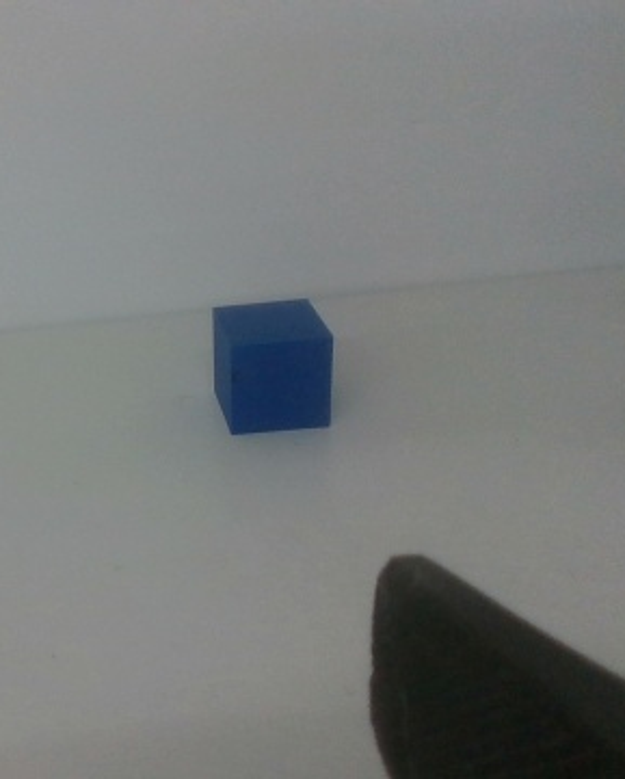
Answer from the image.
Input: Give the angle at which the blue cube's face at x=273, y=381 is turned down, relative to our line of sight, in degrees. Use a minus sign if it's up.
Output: 28
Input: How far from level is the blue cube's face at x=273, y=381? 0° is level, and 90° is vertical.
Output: 89 deg
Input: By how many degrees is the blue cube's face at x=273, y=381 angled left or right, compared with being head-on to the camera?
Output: Right by 12 deg
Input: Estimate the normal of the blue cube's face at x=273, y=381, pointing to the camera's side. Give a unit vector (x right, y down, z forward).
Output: x=0.22, y=0.47, z=-0.85
